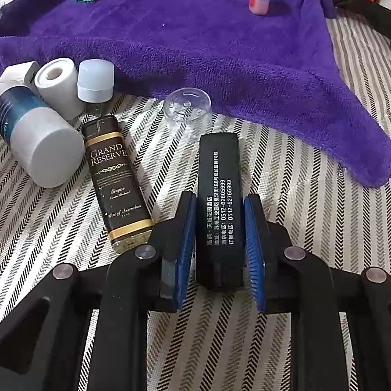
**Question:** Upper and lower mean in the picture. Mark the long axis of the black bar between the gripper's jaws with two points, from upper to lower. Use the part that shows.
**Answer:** (219, 132) and (219, 292)

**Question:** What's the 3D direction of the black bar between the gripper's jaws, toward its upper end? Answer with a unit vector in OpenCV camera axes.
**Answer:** x=0.04, y=-0.92, z=0.40

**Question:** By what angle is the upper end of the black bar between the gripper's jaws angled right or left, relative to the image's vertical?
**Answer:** 0°

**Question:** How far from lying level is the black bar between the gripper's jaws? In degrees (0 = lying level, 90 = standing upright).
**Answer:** 3°

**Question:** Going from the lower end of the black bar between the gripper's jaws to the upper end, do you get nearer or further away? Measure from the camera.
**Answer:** Further away

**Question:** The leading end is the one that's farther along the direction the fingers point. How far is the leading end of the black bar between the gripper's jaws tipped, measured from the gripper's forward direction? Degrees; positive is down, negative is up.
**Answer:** -38

